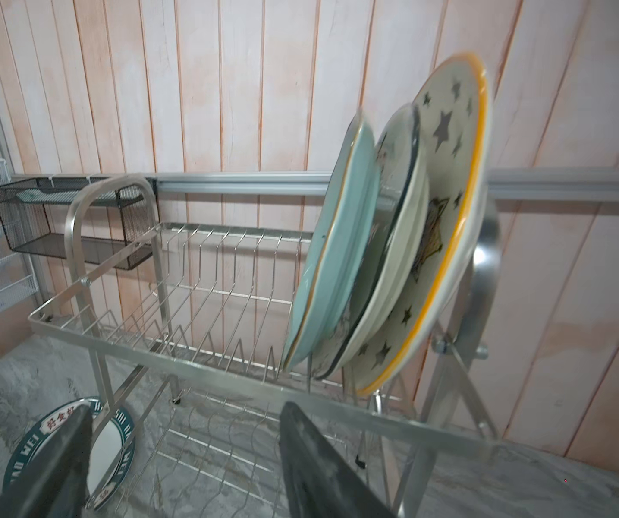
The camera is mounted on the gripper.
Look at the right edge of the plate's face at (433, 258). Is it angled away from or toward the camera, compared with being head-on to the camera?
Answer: Toward.
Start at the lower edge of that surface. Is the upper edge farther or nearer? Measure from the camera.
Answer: Farther.
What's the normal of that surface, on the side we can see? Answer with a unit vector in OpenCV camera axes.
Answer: x=-0.94, y=-0.28, z=-0.20
